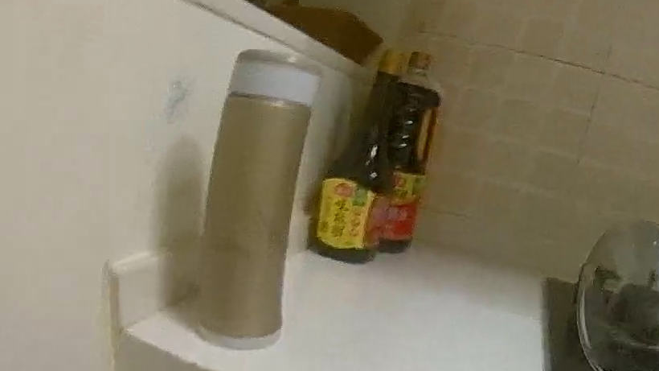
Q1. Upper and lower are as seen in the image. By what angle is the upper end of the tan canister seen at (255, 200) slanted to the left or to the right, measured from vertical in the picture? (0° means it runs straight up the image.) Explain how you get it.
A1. Ends: upper (285, 54); lower (247, 348)
Result: right by 7°

